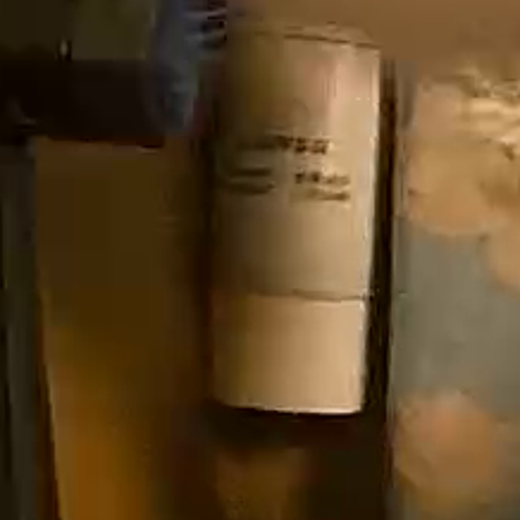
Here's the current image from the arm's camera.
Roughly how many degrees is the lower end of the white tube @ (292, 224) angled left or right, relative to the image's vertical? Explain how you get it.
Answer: Ends: lower (277, 412); upper (308, 33)
Result: Left by 5 degrees.
